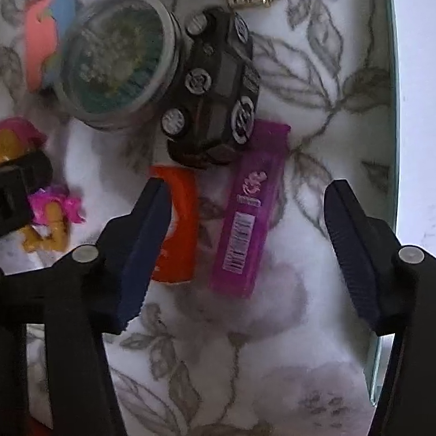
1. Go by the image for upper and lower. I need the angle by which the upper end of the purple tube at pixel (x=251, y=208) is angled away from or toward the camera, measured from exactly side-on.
toward by 5 degrees
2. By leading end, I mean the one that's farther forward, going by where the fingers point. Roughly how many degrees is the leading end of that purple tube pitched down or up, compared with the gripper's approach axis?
up by 61 degrees
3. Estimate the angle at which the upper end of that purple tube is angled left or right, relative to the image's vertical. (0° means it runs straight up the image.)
right by 14 degrees
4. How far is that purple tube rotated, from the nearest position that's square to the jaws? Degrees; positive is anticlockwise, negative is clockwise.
-15
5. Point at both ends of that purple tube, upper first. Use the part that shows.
(x=272, y=121) and (x=228, y=295)
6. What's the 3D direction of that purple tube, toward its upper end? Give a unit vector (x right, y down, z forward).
[0.24, -0.96, -0.12]
